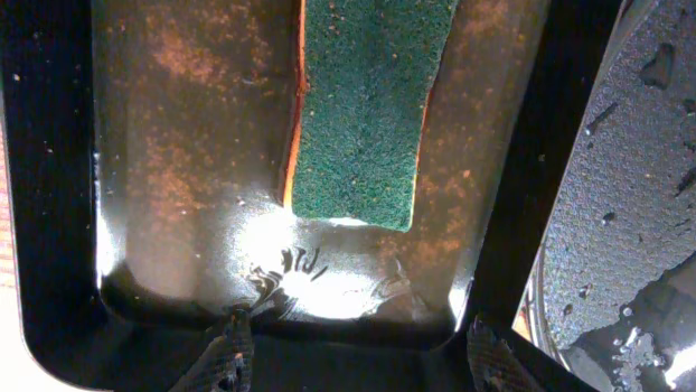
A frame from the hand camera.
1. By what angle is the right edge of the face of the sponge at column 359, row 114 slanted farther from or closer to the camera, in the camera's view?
Farther by 6°
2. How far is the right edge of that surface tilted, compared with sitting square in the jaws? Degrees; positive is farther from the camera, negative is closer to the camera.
7
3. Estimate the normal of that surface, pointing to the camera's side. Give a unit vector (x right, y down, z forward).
[0.08, 0.29, -0.95]
